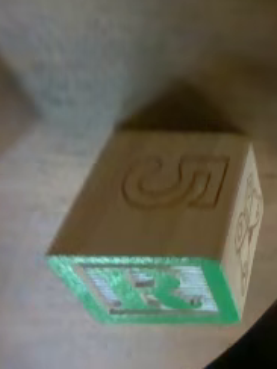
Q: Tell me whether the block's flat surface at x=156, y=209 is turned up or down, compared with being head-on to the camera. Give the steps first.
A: Normal (right, down, forward): [-0.28, -0.61, -0.74]
Result: up
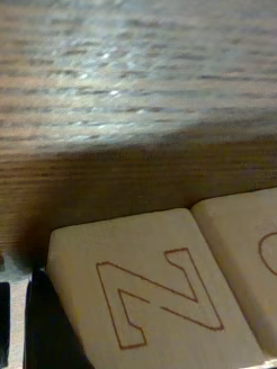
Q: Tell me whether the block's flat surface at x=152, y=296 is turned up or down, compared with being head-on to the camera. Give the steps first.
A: Normal (right, down, forward): [0.29, -0.63, -0.72]
Result: up
